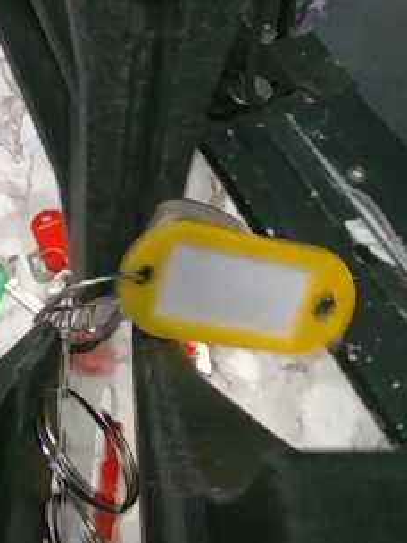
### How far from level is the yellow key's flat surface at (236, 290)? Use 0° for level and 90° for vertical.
58°

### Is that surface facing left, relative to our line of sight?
no

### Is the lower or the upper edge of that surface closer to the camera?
upper

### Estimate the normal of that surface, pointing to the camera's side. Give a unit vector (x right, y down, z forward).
[0.38, 0.38, -0.84]

